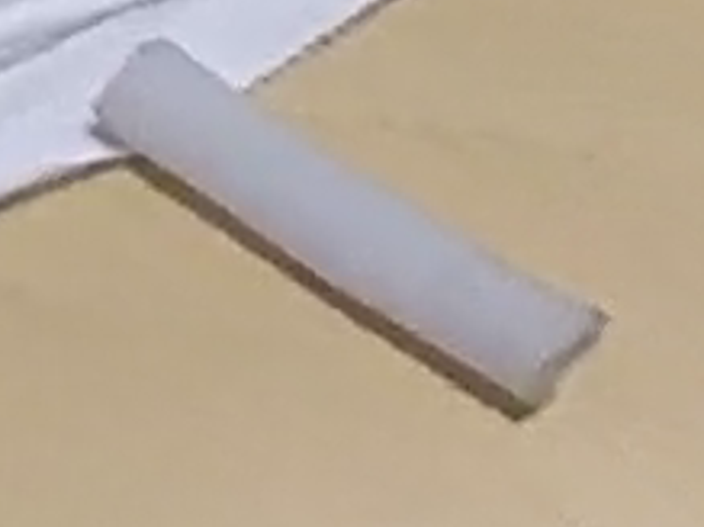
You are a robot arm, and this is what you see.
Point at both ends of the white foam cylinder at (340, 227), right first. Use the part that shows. (571, 369) and (115, 72)
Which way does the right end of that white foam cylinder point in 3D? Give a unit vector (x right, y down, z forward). x=0.75, y=0.55, z=-0.36
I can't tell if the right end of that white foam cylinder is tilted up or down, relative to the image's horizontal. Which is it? down
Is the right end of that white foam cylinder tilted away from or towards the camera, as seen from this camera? towards
